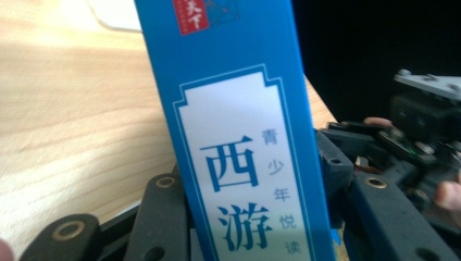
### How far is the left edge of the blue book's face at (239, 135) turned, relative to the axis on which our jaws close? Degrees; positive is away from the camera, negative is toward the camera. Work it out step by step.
Normal (right, down, forward): (-0.16, 0.23, -0.96)
Line between the fingertips: (1.00, 0.00, 0.00)
Result: 9

